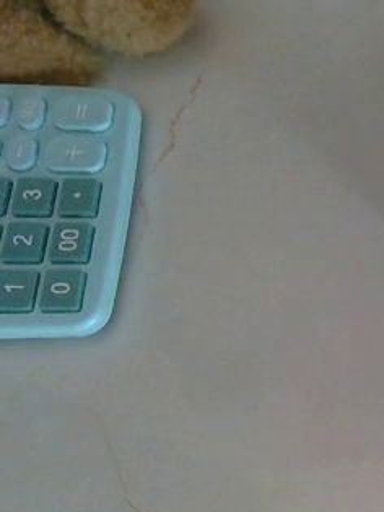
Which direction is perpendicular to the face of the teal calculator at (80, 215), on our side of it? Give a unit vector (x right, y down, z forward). x=-0.28, y=-0.49, z=-0.83
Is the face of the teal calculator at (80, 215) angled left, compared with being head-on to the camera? yes
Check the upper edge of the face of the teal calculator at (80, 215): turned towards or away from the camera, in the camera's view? away
